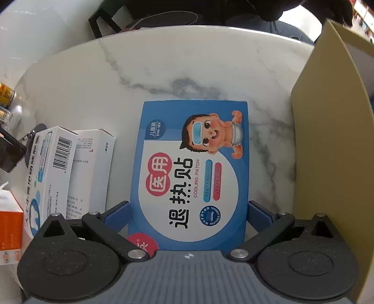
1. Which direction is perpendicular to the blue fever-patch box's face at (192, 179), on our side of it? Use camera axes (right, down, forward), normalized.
[-0.14, -0.25, -0.96]
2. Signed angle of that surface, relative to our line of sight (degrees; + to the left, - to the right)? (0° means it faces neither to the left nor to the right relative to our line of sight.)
6
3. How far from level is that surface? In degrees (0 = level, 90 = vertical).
1 deg.
